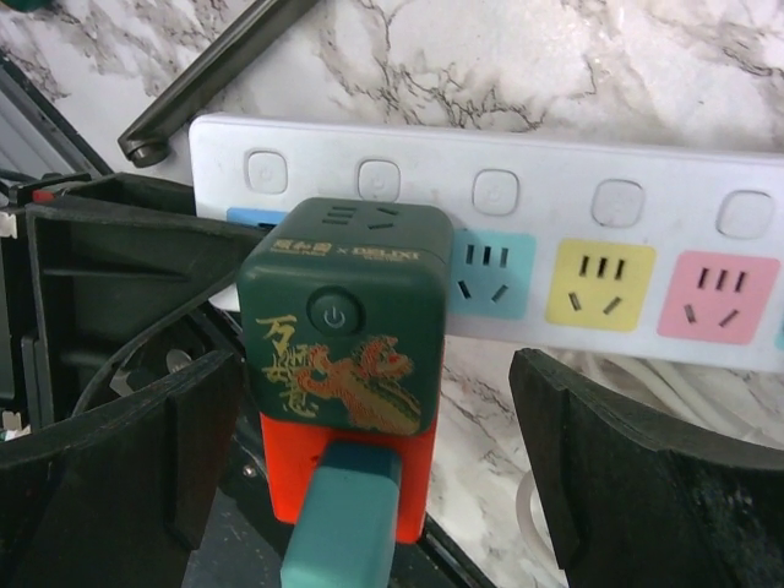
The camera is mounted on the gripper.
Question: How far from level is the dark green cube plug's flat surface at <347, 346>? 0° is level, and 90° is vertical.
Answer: 17°

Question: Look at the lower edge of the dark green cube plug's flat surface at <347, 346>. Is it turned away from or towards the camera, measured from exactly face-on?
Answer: away from the camera

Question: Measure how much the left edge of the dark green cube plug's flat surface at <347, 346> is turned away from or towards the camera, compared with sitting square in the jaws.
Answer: 8° away from the camera

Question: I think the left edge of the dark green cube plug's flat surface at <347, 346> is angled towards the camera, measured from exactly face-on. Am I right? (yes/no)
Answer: no

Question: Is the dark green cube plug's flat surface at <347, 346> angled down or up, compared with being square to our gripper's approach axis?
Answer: up

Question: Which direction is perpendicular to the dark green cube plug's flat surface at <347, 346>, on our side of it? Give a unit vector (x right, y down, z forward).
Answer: (-0.14, 0.39, -0.91)

